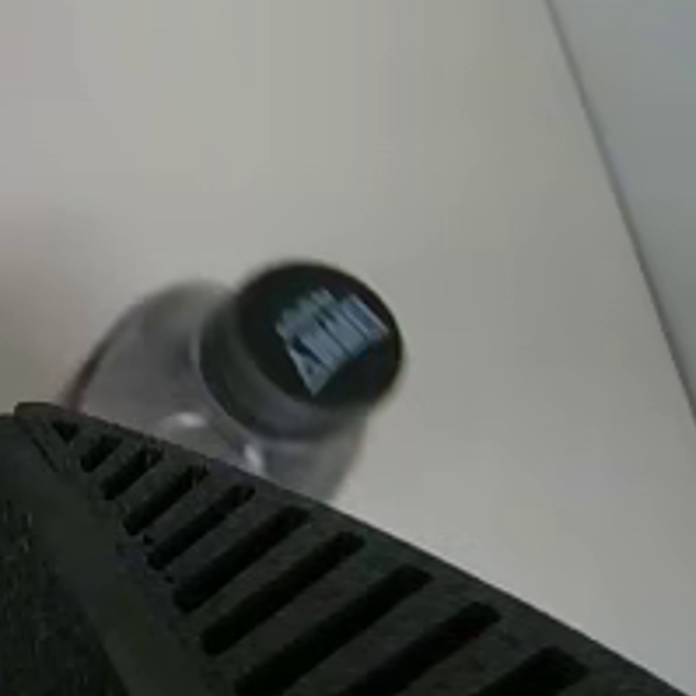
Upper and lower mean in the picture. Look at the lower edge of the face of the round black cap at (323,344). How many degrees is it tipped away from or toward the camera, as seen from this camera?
Toward by 29°.
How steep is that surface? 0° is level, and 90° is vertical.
3°.
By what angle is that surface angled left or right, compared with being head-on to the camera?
Right by 28°.
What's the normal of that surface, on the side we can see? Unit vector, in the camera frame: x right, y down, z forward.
[0.44, -0.44, -0.79]
